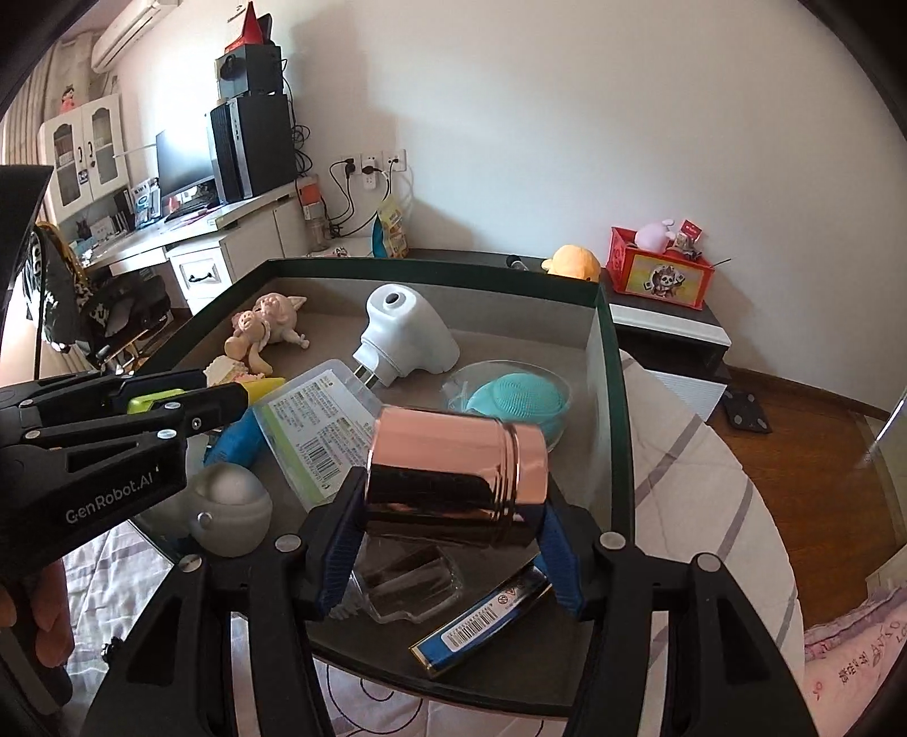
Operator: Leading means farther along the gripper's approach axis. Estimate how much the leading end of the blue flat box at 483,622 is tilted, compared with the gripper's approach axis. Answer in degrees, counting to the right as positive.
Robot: 55
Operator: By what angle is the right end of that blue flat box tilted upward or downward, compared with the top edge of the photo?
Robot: 37 deg up.
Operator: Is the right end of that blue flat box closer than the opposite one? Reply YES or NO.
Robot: NO
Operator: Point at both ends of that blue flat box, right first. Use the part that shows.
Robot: 542,573 and 421,665
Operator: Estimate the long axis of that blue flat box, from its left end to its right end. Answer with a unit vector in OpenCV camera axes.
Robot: x=0.78, y=-0.34, z=0.52
